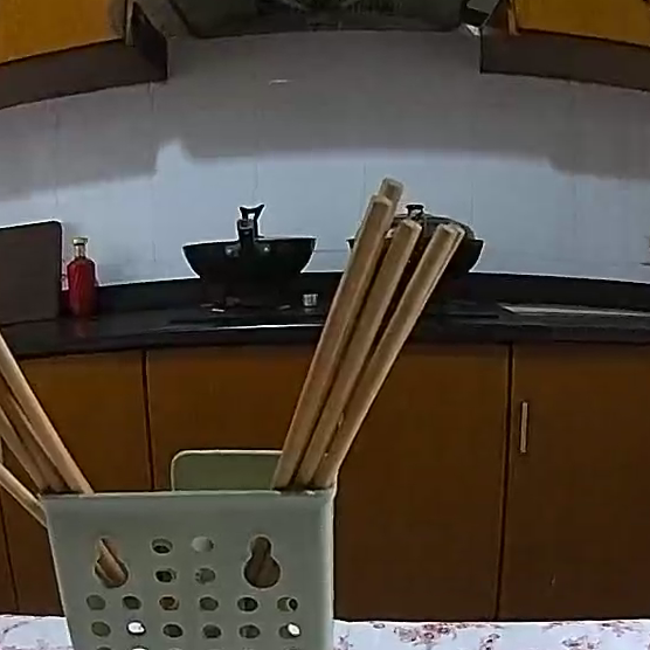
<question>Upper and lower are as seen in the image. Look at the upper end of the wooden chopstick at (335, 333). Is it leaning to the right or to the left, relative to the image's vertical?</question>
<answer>Right</answer>
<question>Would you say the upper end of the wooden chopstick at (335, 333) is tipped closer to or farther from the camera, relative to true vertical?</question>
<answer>Closer</answer>
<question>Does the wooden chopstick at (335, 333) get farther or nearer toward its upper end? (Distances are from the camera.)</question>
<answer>Nearer</answer>
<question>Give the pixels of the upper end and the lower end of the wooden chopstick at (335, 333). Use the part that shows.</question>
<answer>(392, 179) and (281, 490)</answer>
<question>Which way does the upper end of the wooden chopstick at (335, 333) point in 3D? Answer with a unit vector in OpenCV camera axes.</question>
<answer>x=0.29, y=-0.85, z=-0.43</answer>
